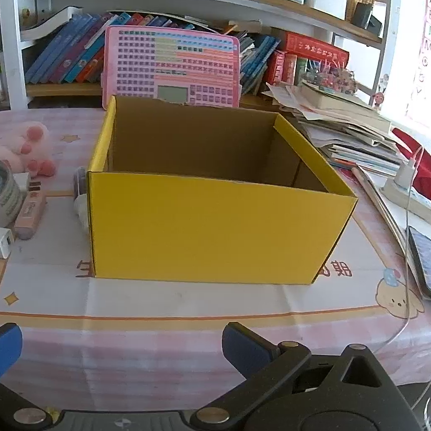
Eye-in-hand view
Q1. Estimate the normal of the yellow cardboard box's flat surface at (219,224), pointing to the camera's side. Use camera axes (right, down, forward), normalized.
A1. x=0.18, y=0.62, z=-0.77

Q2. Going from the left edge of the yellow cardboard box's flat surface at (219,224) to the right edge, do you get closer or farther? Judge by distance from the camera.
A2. farther

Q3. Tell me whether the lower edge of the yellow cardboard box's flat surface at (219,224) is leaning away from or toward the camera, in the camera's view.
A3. away

